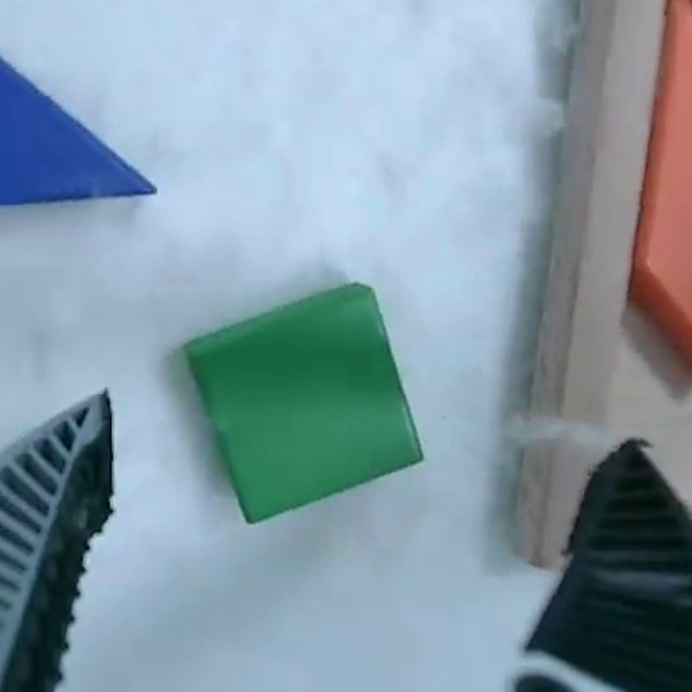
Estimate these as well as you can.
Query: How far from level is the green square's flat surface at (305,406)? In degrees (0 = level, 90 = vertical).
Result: 1 deg
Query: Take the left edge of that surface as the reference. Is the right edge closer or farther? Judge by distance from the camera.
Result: farther
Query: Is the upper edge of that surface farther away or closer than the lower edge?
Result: closer
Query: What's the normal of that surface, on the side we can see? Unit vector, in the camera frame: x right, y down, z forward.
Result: x=0.32, y=0.21, z=-0.92
